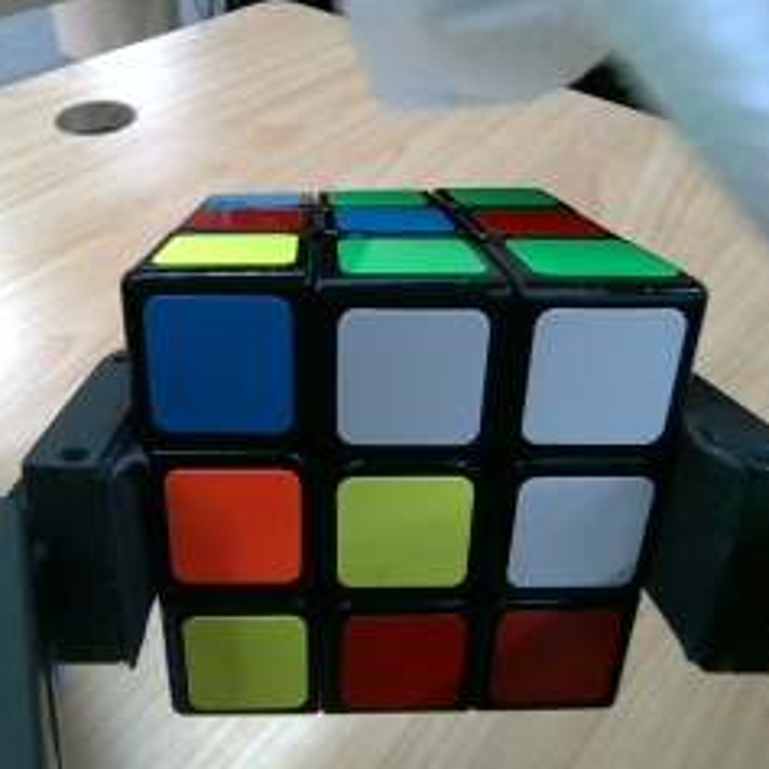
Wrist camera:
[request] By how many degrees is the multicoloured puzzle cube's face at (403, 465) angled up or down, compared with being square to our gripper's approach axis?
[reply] 0 degrees
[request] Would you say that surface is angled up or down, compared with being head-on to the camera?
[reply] Down
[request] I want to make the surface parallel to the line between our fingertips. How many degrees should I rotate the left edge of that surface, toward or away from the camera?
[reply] 0 degrees
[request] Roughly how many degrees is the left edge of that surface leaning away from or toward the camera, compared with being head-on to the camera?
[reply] Toward by 8 degrees
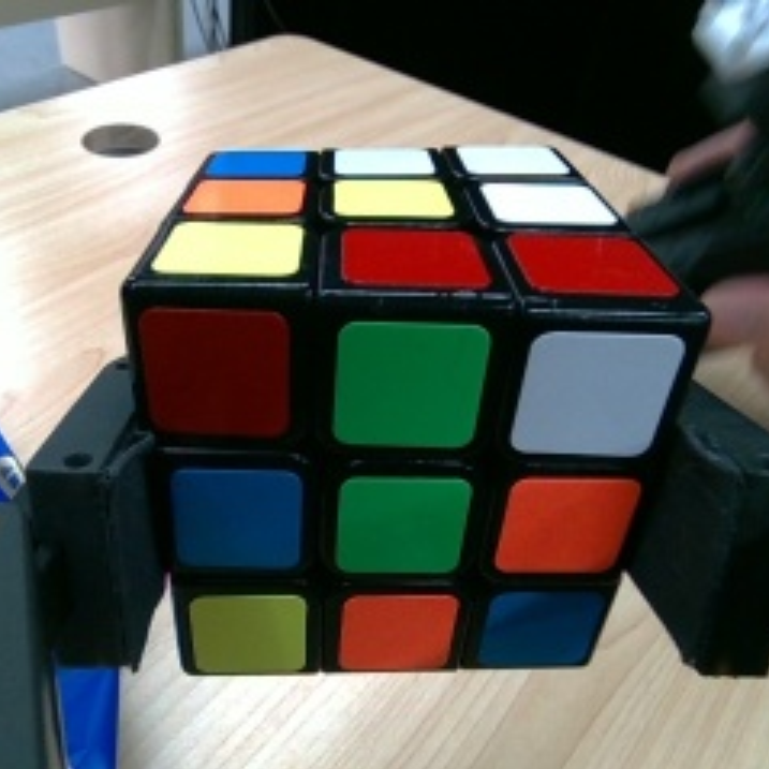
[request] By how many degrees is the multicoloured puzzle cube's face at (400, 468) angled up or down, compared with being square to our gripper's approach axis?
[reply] Down by 9 degrees
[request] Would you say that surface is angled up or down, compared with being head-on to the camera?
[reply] Down
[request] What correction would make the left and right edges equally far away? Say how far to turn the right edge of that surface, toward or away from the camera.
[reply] Turn it toward the camera by 6 degrees
